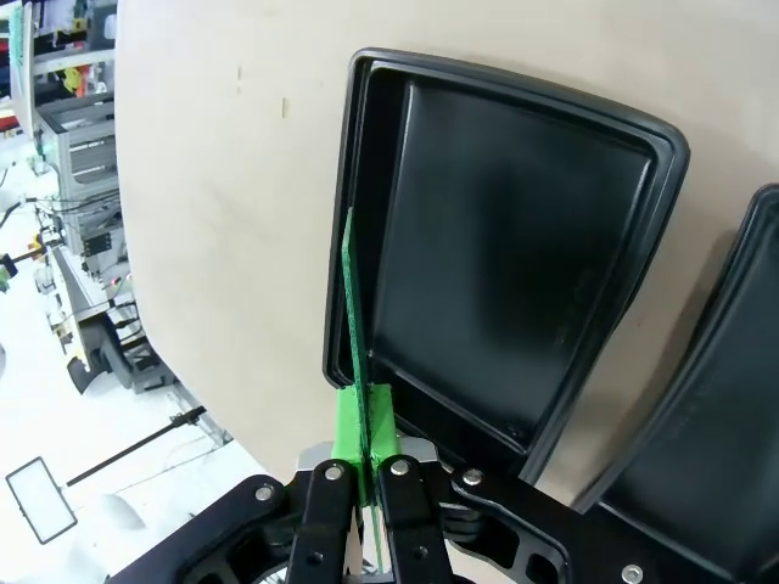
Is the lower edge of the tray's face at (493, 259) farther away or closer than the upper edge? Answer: farther away
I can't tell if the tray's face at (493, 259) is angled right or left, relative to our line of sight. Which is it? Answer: left
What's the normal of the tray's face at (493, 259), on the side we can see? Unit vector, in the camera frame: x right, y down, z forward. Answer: x=-0.63, y=0.33, z=-0.70
